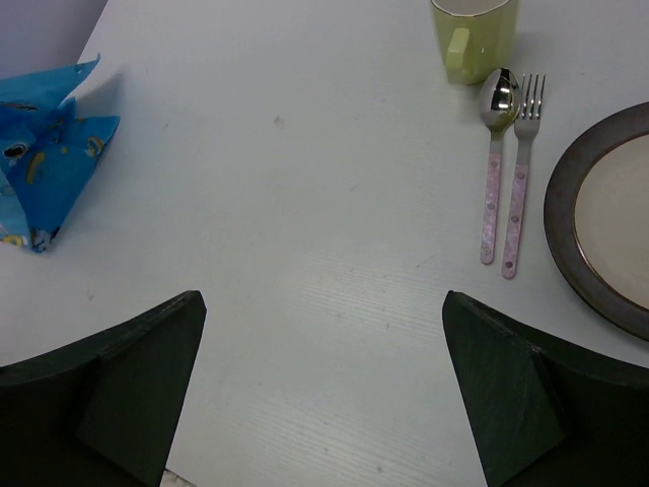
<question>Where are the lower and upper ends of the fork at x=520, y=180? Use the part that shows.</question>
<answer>x=507, y=278 and x=534, y=74</answer>
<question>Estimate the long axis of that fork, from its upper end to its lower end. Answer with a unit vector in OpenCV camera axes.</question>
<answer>x=-0.24, y=0.94, z=-0.24</answer>
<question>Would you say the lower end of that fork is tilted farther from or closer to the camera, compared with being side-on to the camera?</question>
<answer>Closer to the camera</answer>
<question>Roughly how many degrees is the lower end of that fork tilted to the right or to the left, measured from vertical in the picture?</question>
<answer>To the left by 8°</answer>
